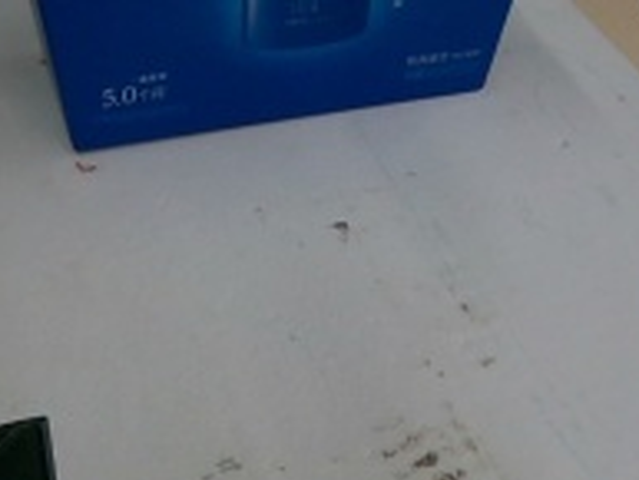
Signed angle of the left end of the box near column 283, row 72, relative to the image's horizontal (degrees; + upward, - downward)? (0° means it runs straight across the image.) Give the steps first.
Ends: left column 54, row 92; right column 510, row 54
Result: -5
